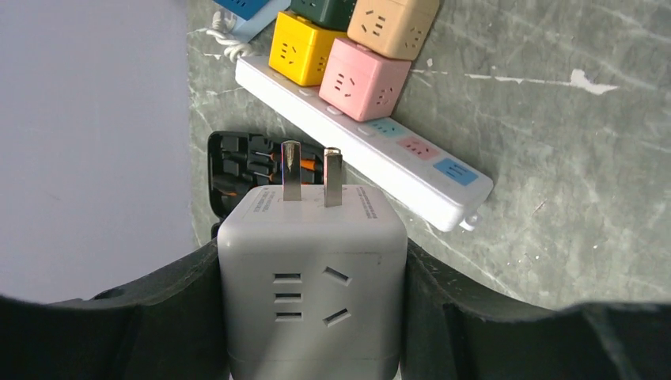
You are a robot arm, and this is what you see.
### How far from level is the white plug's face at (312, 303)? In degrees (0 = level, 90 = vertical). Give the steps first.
Normal (right, down, forward): [0.03, 0.26, -0.97]
Up: [-0.62, 0.18, -0.77]
Result: 39°.

